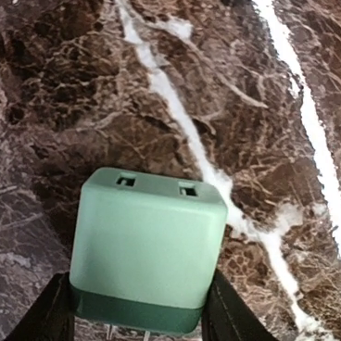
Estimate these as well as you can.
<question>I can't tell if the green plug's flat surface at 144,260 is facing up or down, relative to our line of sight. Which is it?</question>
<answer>Down.</answer>
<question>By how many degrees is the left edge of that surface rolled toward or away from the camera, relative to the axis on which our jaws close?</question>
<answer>Away from the camera by 5°.</answer>
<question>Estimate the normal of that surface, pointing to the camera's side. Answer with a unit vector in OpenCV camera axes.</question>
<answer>(0.01, 0.16, -0.99)</answer>
